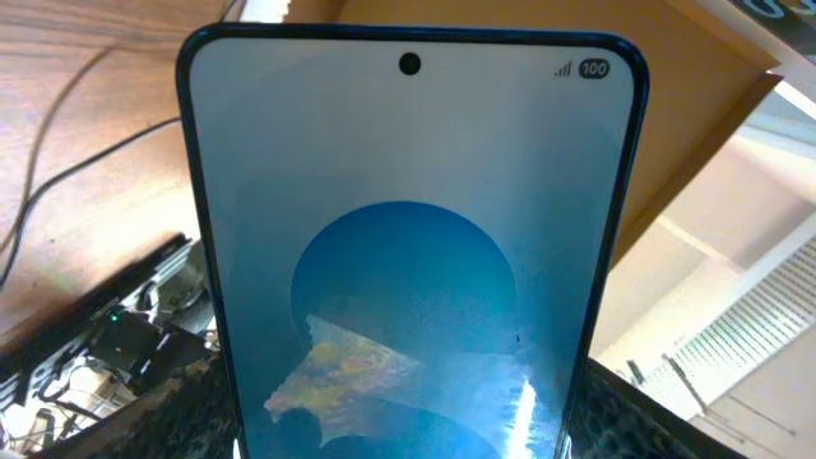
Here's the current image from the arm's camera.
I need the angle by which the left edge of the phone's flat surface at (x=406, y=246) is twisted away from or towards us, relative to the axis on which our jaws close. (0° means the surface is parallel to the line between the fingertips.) 0°.
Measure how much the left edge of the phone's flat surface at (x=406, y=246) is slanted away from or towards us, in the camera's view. 1° away.
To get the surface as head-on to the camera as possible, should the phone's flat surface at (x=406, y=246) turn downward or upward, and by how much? Turn it 23° up.
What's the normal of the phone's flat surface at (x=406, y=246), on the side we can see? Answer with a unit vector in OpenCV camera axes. [-0.01, 0.34, -0.94]
